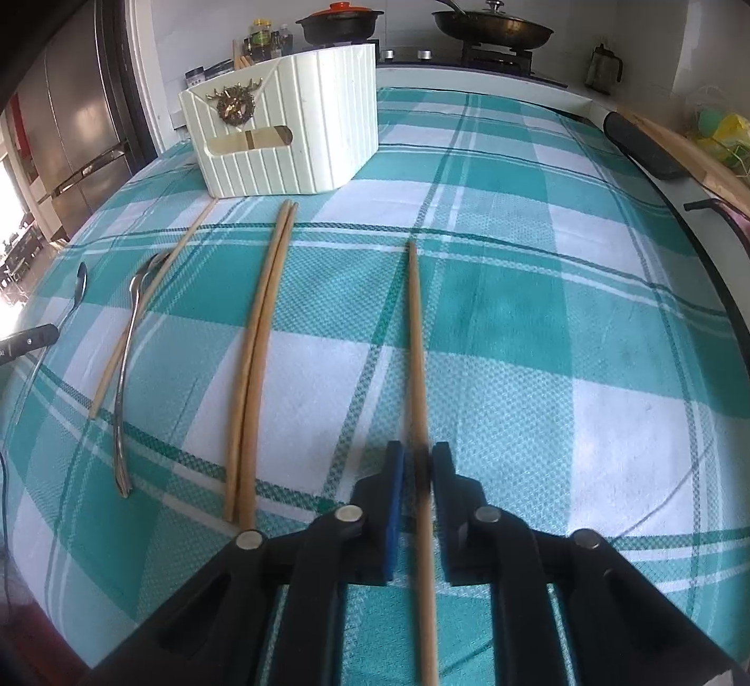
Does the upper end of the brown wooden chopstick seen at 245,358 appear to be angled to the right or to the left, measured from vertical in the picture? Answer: Right
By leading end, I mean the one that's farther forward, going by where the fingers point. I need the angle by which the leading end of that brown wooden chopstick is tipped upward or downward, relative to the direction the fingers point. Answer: 44° up
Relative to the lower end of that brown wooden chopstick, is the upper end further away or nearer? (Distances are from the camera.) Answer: Further away
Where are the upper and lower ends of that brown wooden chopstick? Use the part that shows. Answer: 289,200 and 231,521
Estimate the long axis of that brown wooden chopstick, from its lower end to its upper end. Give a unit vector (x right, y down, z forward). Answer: (-0.05, -0.81, 0.58)
